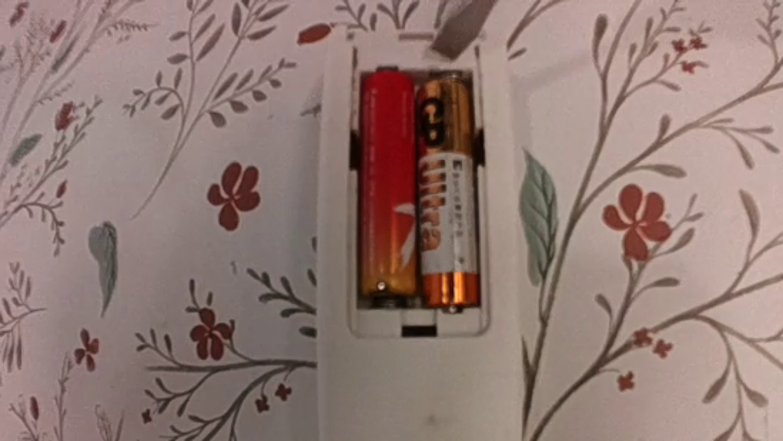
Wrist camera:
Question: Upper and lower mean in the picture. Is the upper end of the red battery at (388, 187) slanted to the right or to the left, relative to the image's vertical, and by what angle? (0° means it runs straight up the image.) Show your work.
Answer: Ends: upper (390, 70); lower (388, 304)
Result: 0°

